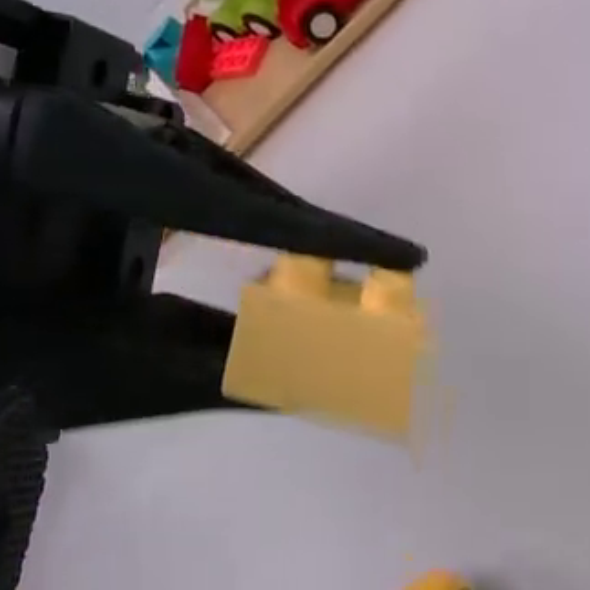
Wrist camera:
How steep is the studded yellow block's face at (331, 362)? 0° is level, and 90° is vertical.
54°.
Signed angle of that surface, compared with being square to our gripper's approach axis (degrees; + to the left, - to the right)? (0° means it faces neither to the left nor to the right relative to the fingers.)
4
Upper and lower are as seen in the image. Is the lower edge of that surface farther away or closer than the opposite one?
Farther away.
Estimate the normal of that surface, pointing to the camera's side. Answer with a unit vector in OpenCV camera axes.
[-0.11, 0.21, -0.97]
